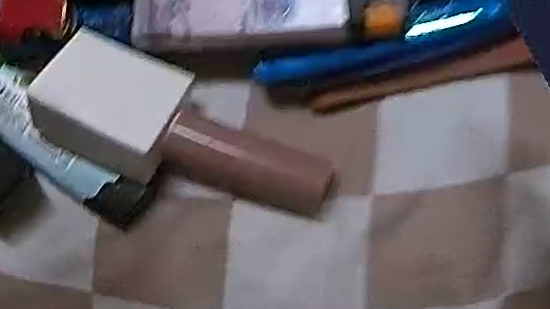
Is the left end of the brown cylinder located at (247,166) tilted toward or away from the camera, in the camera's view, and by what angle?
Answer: away from the camera by 4 degrees
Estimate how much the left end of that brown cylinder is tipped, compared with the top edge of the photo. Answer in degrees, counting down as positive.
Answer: -19
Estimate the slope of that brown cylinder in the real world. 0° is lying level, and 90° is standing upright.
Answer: 1 degree
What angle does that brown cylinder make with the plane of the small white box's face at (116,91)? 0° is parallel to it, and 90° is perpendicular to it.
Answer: 0 degrees
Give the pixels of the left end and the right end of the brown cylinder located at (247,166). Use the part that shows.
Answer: (166,135) and (330,192)
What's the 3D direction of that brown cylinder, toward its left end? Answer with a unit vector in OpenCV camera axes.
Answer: x=-0.94, y=-0.34, z=0.04
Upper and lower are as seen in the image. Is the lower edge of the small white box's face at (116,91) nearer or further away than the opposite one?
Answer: nearer
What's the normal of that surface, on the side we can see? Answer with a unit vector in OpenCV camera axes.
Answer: x=0.15, y=-0.49, z=-0.86
